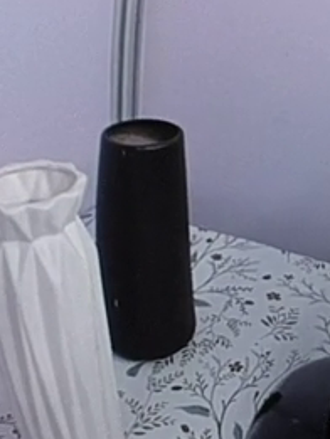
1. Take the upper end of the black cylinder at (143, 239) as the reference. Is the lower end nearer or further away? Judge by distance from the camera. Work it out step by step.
Ends: lower (158, 358); upper (136, 119)
Axis, upper to lower (right, down, forward): x=0.06, y=0.90, z=0.43
Result: further away
